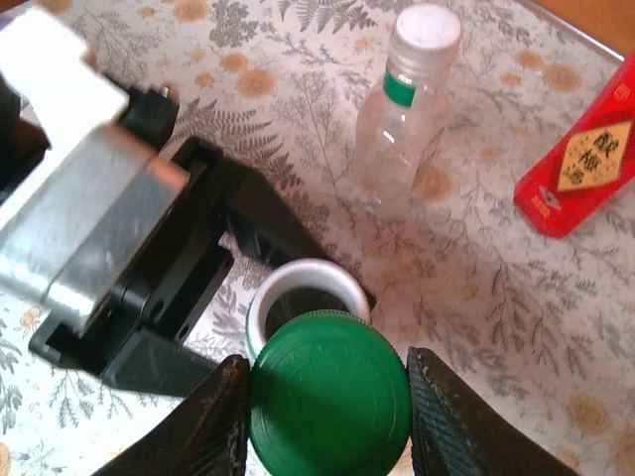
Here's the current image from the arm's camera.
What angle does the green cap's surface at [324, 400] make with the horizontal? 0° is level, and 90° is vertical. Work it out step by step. Normal (right, down, forward): (-0.01, -0.23, -0.97)
Up: (-0.02, -0.41, -0.91)
Result: 11°.
